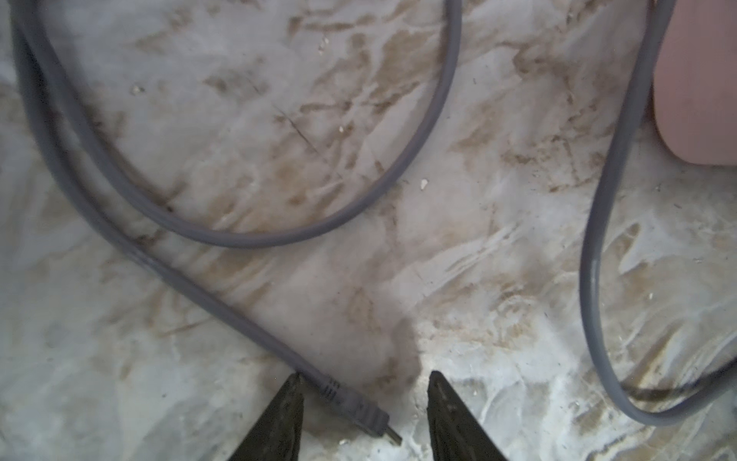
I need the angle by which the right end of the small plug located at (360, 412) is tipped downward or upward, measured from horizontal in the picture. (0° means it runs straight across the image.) Down by 35 degrees
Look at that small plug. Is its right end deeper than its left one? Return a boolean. True
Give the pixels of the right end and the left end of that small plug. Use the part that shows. (401, 441) and (322, 385)
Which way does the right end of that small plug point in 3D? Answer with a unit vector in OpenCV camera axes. [0.77, 0.62, 0.14]
